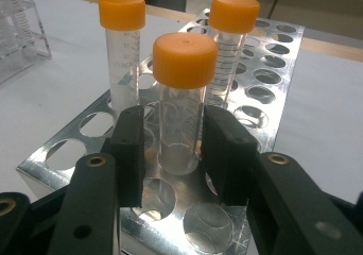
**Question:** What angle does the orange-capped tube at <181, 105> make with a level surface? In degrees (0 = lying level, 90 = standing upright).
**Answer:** 87°

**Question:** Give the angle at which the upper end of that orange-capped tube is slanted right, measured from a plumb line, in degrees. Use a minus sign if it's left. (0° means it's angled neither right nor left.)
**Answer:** -3

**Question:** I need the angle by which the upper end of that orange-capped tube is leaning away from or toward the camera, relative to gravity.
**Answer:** away by 2°

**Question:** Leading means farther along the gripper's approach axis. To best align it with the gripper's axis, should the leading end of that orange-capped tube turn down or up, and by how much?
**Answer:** turn it up by 64°

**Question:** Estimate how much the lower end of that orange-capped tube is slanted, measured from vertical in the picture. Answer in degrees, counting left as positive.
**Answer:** 3

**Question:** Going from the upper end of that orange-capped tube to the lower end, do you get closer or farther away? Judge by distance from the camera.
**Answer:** farther away

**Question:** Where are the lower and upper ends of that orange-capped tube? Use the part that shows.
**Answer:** <176, 174> and <185, 33>

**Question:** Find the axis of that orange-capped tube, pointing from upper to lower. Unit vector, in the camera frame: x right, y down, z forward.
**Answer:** x=-0.05, y=0.72, z=0.69

